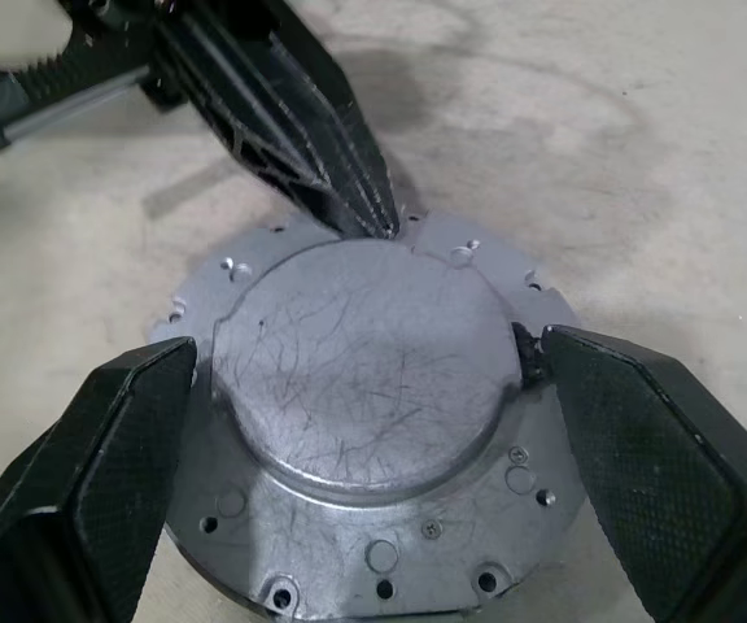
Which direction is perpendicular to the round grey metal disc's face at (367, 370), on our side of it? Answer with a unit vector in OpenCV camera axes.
x=0.03, y=-0.53, z=-0.85
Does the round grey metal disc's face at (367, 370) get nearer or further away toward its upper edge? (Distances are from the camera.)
Further away
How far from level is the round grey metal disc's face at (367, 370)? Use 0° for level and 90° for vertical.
2 deg
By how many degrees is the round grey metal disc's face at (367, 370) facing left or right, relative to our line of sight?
Right by 1 deg
